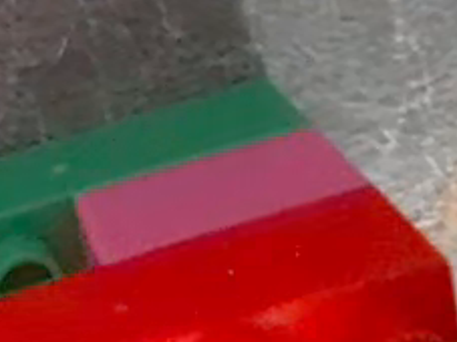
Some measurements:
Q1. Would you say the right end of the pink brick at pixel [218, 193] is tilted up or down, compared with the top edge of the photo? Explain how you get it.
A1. Ends: right [359, 154]; left [81, 231]
Result: Up.

